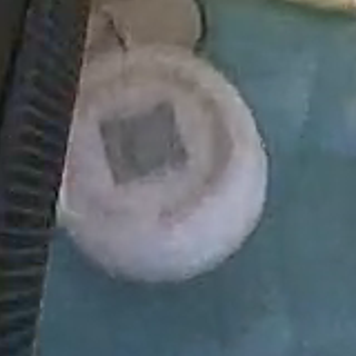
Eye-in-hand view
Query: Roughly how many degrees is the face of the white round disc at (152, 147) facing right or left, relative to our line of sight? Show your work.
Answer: Normal (right, down, forward): [-0.10, -0.33, -0.94]
Result: 7 degrees left
